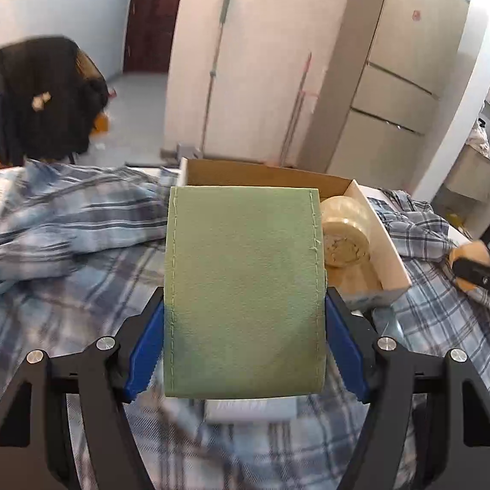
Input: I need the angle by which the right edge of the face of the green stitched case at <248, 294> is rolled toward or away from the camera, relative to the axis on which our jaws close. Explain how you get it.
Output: Normal (right, down, forward): (0.05, -0.22, -0.97)
Line between the fingertips: (1.00, 0.01, 0.01)
Result: Away by 2 degrees.
